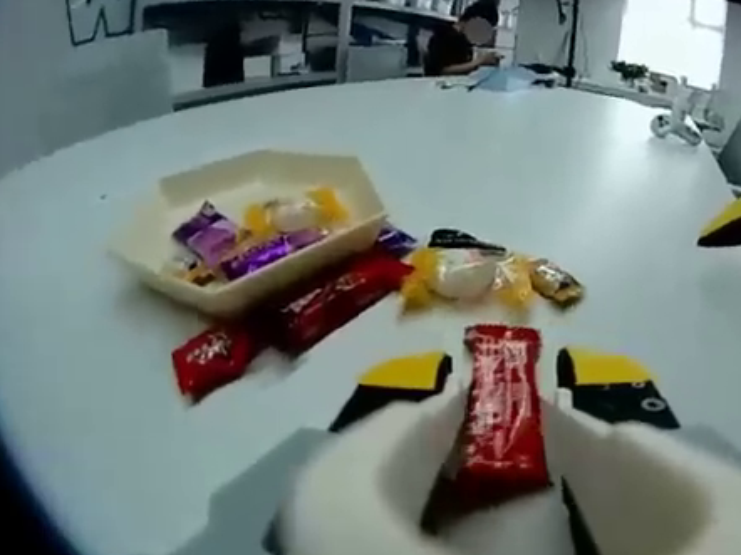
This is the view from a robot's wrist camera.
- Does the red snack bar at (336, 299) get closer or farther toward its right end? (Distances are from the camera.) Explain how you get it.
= Ends: right (402, 255); left (270, 343)
Axis, left to right (right, down, forward): (0.70, -0.47, 0.53)
Result: Farther
